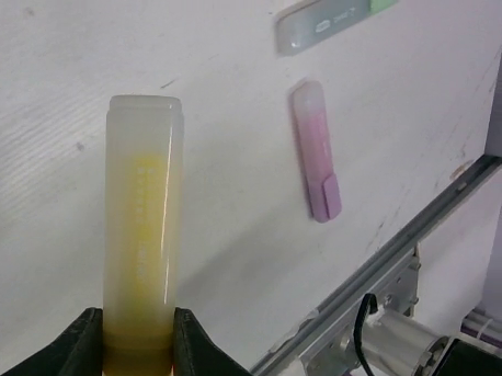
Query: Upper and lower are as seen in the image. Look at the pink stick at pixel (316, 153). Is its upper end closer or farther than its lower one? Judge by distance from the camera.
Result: closer
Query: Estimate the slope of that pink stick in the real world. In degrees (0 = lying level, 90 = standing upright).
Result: 4 degrees
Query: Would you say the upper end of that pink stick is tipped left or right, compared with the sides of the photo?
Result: left
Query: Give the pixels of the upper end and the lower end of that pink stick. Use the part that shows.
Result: (304, 81) and (326, 222)
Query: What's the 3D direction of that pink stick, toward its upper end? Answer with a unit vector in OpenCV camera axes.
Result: x=-0.24, y=-0.84, z=-0.48
